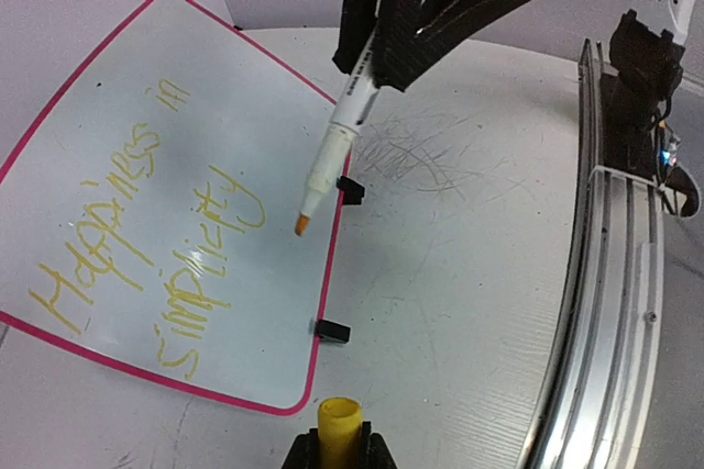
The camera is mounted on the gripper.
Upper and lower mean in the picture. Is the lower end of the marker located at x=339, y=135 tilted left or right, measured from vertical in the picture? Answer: left
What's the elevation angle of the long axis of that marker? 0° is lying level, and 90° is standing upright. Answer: 34 degrees
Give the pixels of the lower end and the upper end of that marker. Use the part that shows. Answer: x=299, y=236 and x=381, y=36
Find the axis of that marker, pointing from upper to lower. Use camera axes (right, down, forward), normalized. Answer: x=-0.38, y=0.91, z=0.16
